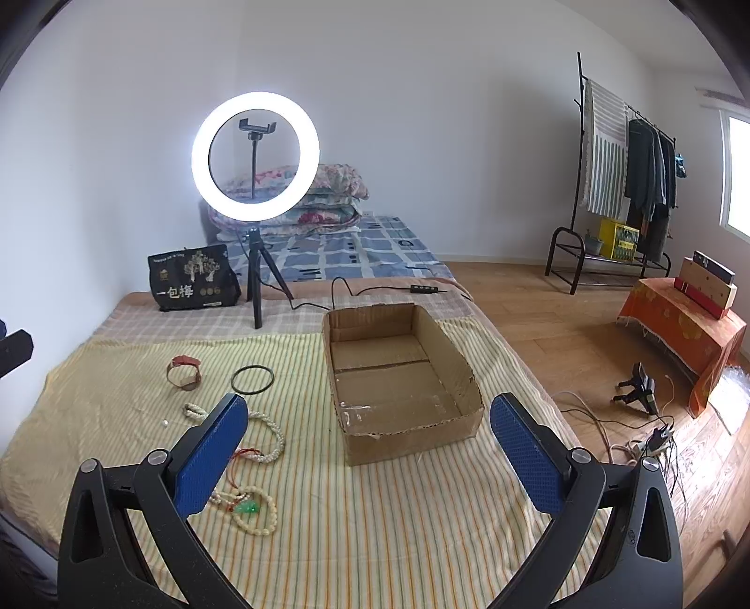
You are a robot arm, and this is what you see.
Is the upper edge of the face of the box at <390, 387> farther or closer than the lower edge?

Farther.

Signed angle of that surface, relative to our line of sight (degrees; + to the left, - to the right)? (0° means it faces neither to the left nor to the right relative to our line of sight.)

-4

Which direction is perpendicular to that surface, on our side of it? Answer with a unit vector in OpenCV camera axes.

[0.02, -0.89, -0.46]

